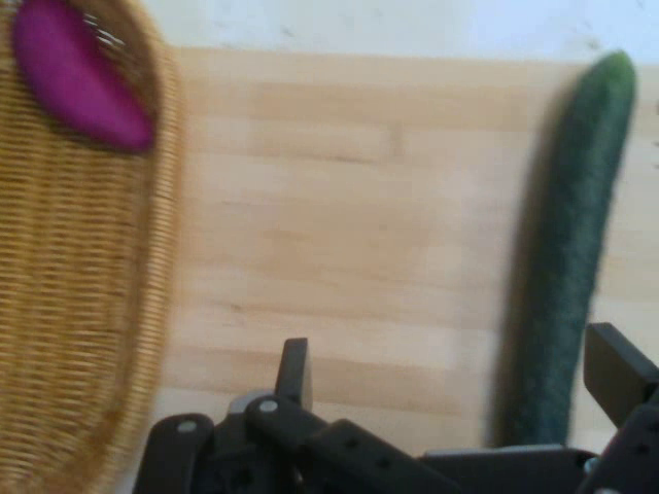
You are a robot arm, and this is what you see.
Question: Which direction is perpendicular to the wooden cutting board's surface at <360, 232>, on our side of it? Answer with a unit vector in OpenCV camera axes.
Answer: [-0.07, -0.18, -0.98]

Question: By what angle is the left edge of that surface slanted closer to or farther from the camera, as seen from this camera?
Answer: farther by 1°

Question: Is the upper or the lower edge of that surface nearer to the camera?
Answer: lower

